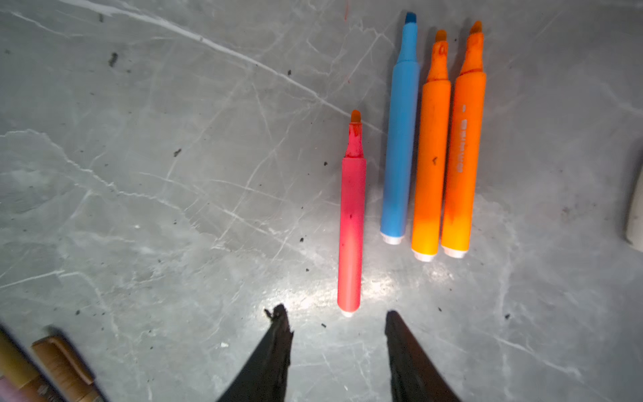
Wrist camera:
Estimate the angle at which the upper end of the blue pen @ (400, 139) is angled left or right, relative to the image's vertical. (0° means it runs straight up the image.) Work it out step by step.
Ends: upper (412, 12); lower (391, 244)
Result: 5 degrees right.
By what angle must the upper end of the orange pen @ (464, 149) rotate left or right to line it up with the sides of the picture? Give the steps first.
Ends: upper (476, 21); lower (453, 257)
Result: Turn it 6 degrees left.
